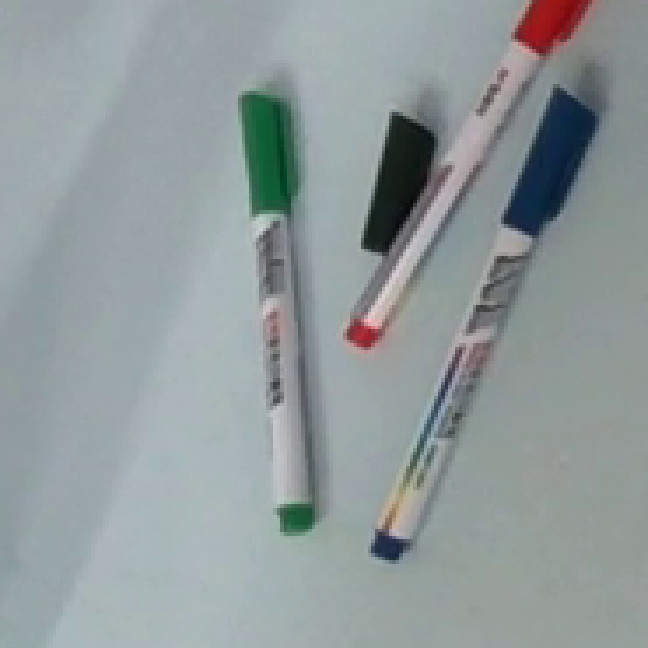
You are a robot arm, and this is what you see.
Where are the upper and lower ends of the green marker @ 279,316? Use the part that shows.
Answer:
263,92 and 295,534
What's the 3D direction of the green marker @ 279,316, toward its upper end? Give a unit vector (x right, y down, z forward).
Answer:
[-0.06, -0.94, 0.34]
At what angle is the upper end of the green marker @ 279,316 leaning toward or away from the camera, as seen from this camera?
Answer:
20° away from the camera
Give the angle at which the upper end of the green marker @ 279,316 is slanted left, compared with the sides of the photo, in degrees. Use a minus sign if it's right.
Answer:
4
